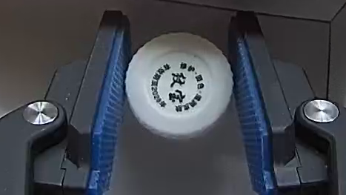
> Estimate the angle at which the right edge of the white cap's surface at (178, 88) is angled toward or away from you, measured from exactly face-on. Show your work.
Normal (right, down, forward): x=-0.05, y=-0.13, z=-0.99
Result: 2 deg toward
